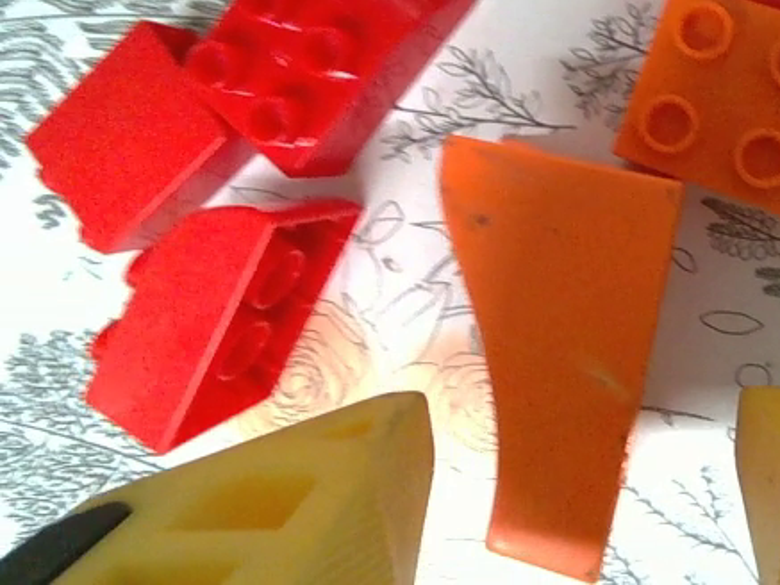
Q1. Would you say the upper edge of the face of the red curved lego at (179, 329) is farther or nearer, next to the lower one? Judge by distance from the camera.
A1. nearer

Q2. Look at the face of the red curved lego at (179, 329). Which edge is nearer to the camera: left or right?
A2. the right edge

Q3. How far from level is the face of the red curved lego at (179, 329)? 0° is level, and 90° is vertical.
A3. 1°

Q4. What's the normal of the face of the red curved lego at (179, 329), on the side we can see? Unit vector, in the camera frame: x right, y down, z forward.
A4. [-0.43, 0.18, -0.88]

